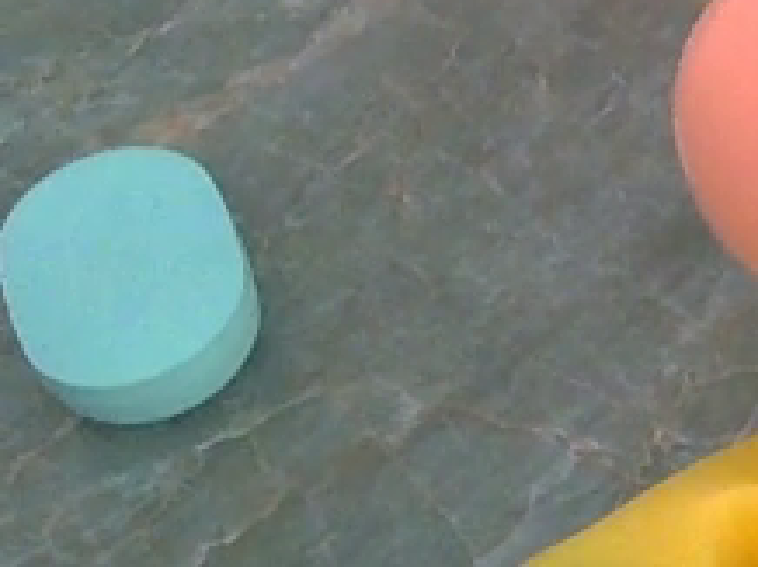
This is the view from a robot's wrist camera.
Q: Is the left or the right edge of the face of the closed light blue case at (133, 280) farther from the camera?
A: the left edge
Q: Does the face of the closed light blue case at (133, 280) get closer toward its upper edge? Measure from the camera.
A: no
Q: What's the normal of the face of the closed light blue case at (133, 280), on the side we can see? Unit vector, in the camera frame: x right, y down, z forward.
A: (-0.13, -0.48, -0.87)
